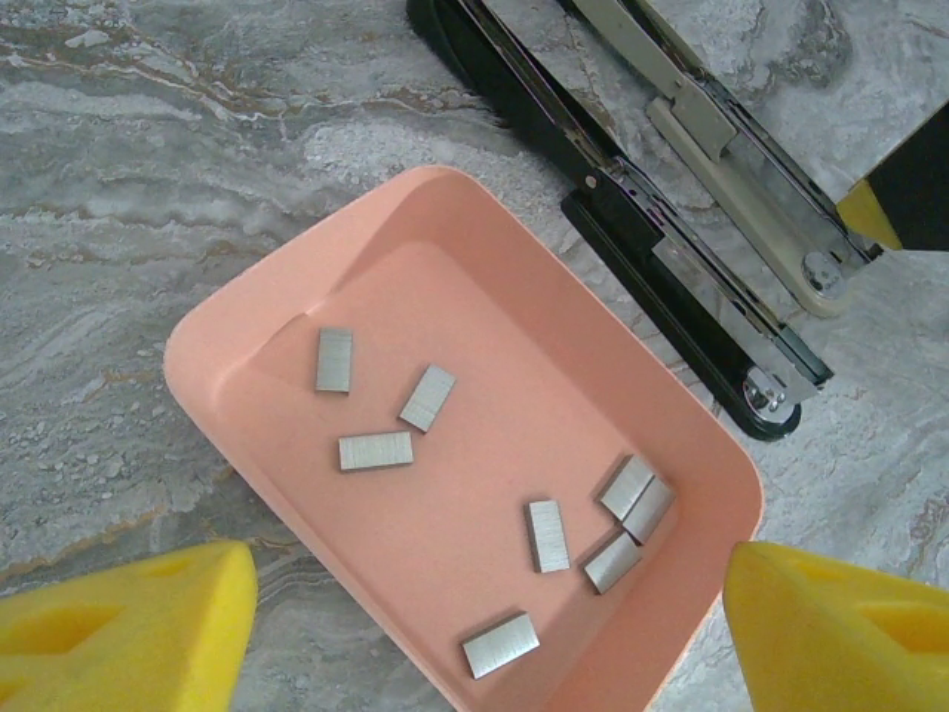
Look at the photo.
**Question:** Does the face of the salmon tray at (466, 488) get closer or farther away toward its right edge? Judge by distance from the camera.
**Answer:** farther away

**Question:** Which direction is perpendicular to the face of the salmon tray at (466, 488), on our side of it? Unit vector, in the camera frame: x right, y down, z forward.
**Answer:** (0.25, -0.35, -0.90)

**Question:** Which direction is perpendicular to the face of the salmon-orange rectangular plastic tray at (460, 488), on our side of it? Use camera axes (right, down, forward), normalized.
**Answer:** (0.25, -0.35, -0.90)

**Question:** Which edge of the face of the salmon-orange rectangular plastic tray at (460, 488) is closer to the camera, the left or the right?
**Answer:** the left edge

